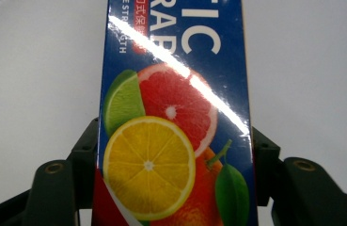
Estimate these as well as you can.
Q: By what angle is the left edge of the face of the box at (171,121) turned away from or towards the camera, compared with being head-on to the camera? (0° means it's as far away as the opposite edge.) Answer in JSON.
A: {"direction": "towards", "degrees": 6}
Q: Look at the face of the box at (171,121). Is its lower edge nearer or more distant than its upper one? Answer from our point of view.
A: Nearer
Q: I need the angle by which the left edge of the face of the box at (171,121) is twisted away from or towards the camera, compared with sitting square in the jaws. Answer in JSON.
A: {"direction": "away", "degrees": 1}
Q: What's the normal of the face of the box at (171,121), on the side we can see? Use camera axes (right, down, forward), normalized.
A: x=0.11, y=-0.22, z=-0.97
